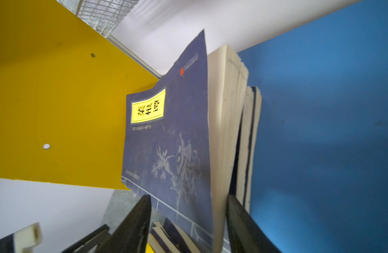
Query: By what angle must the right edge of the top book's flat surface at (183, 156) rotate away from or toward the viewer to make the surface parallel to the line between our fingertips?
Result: turn it 53 degrees away from the viewer
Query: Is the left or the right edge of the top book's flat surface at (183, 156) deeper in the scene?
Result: the left edge
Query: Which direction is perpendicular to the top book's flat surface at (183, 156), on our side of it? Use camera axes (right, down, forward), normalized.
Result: [-0.76, -0.14, -0.63]
